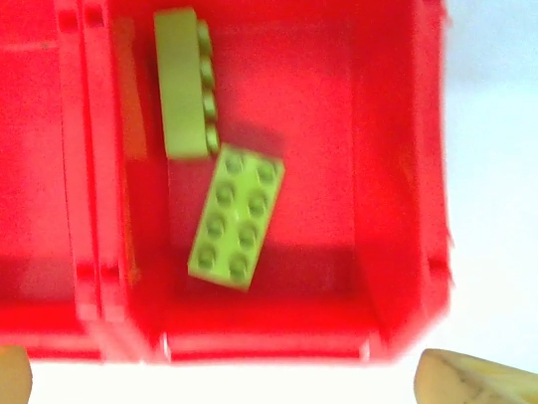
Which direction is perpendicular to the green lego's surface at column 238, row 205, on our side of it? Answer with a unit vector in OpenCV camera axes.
x=0.02, y=0.00, z=-1.00

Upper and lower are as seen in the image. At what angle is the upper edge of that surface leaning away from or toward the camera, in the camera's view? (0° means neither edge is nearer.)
1 degree toward the camera

